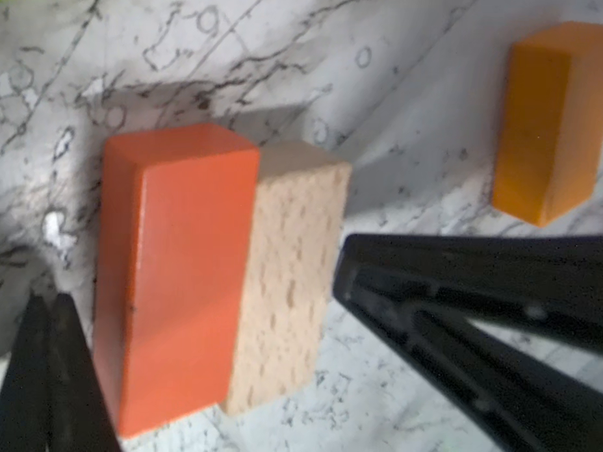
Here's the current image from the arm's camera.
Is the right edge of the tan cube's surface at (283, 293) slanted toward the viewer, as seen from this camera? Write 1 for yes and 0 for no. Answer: 0
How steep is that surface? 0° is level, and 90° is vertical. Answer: 2°
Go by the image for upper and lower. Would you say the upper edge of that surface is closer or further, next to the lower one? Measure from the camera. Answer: closer
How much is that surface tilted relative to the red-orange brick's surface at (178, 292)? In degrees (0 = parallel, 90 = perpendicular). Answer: 0°
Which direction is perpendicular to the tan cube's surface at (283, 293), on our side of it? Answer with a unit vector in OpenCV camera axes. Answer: x=0.71, y=0.43, z=-0.55
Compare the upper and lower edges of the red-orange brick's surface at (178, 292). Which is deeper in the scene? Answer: the lower edge
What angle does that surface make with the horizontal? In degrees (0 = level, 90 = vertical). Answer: 2°
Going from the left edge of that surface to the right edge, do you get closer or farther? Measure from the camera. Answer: farther
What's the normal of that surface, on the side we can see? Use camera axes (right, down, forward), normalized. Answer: x=0.71, y=0.43, z=-0.56
